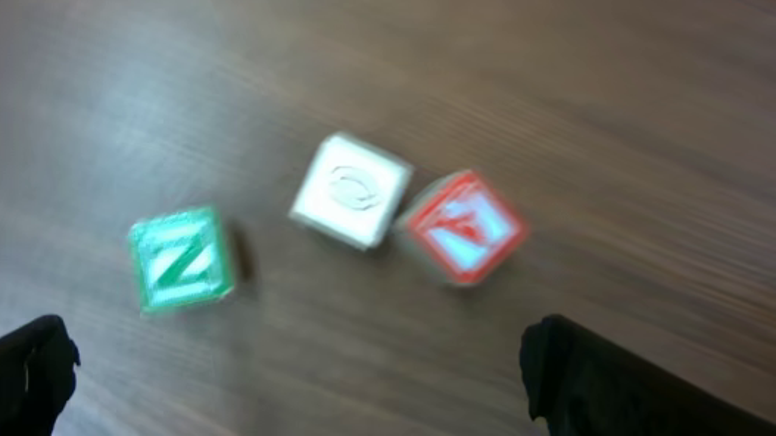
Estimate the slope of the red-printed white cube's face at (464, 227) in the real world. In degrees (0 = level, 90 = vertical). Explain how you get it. Normal (right, down, forward): x=0.19, y=-0.05, z=-0.98
Up: x=0.20, y=-0.06, z=-0.98
Result: 1°
